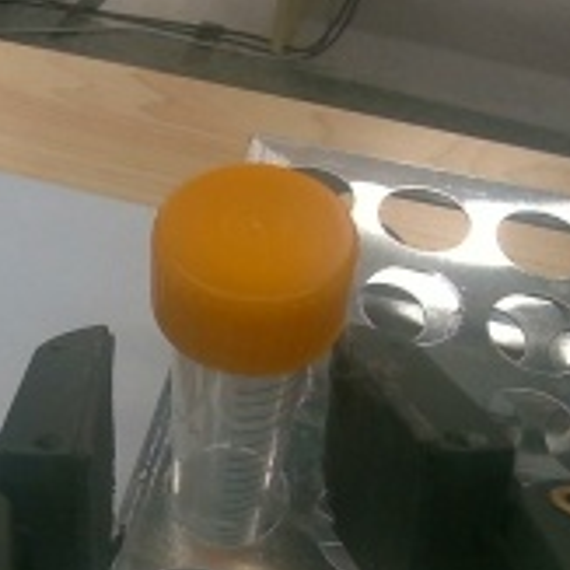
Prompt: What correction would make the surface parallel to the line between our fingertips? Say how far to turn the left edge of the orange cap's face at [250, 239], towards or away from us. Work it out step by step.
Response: Normal (right, down, forward): x=0.12, y=-0.65, z=-0.75
Line between the fingertips: x=0.99, y=0.02, z=0.16
Result: 0 deg

